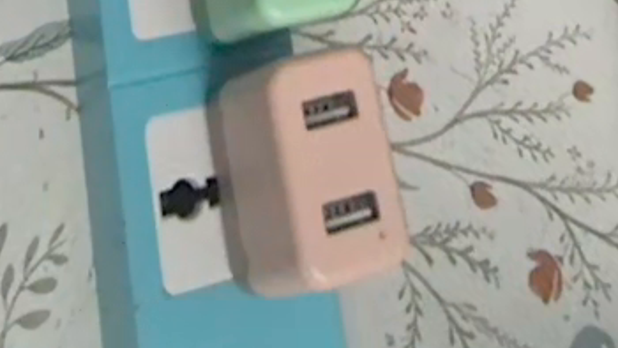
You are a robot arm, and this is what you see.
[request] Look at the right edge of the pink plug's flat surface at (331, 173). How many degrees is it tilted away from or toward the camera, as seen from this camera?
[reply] Away by 21°
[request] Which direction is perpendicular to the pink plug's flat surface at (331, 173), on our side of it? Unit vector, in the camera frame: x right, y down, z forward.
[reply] [0.35, -0.04, -0.94]
